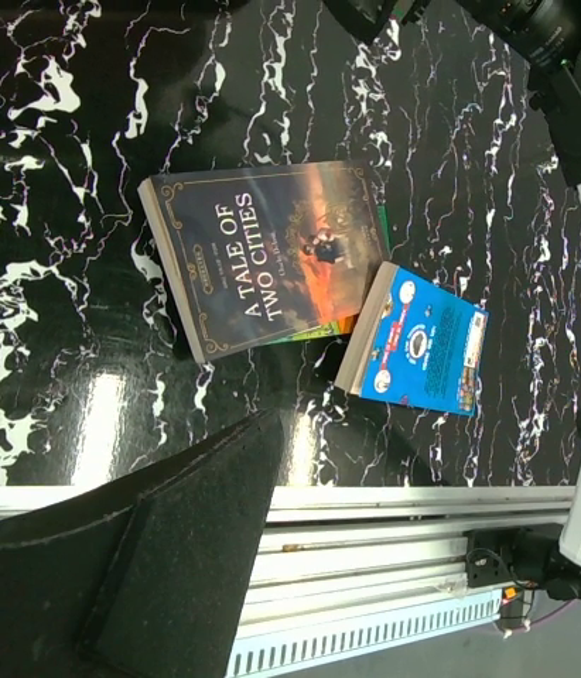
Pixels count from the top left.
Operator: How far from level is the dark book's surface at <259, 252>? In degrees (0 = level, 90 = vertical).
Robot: 3°.
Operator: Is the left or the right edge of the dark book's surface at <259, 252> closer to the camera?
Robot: Left.
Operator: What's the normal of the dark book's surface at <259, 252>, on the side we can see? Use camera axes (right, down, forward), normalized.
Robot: [0.50, -0.01, -0.87]
